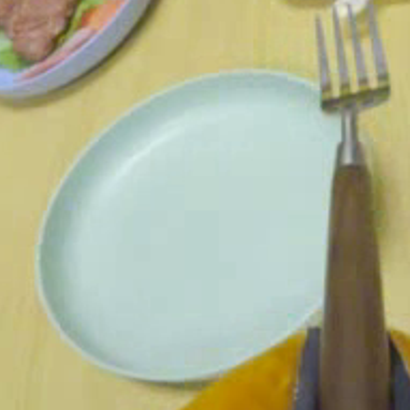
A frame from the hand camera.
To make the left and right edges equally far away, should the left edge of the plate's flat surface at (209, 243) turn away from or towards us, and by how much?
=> Turn it 31 degrees towards us
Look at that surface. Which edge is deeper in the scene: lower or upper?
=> Upper
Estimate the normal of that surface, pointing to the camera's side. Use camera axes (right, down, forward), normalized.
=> x=-0.47, y=-0.48, z=-0.74
